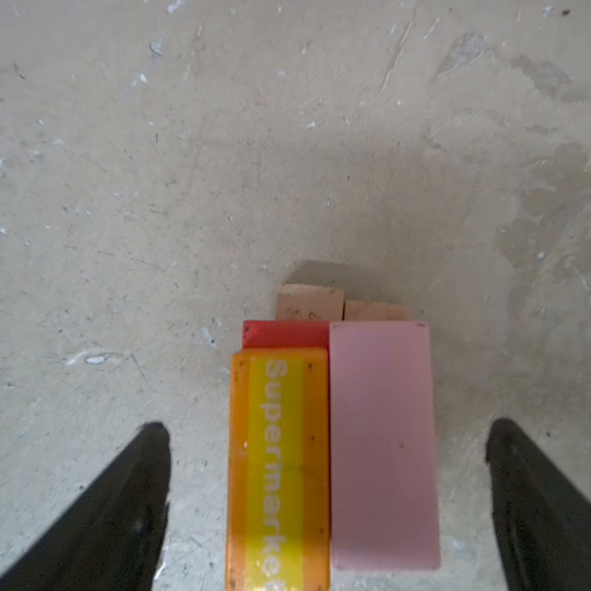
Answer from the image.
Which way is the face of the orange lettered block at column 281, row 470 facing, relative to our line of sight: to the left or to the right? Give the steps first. Normal (right, down, forward): [-0.12, -0.04, -0.99]
Result: to the left
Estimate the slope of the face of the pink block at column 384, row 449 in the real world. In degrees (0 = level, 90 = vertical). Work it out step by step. Normal (right, down, forward): [-0.06, -0.03, -1.00]
Up: [-0.07, -0.03, -1.00]
Result: 0 deg
